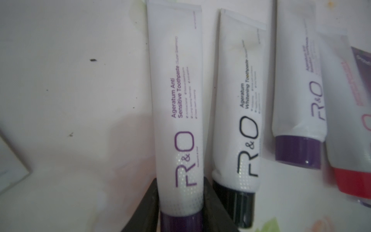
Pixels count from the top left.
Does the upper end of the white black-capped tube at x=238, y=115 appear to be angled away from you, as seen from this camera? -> Yep.
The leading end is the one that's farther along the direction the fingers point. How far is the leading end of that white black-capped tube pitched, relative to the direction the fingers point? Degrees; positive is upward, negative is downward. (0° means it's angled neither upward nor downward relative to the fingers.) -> 47
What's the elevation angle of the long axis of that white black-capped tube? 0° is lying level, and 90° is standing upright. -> 8 deg.
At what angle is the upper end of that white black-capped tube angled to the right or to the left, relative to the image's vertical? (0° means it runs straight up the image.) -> Right by 3 deg.
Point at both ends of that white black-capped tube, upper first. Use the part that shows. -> x=244, y=3 and x=232, y=226
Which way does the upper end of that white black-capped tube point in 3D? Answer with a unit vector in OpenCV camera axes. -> (0.17, -0.95, 0.26)
